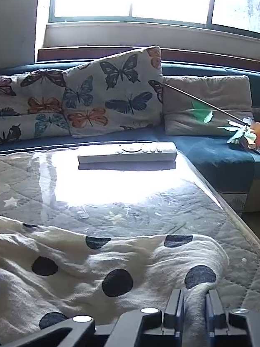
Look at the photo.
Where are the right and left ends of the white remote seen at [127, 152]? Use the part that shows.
[176, 152] and [77, 153]
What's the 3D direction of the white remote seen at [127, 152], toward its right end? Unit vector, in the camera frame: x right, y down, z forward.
x=1.00, y=-0.01, z=-0.01
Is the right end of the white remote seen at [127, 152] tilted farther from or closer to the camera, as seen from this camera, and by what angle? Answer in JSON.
{"direction": "closer", "degrees": 1}
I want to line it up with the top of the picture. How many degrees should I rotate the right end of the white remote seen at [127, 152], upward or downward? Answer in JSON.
{"turn": "down", "degrees": 1}
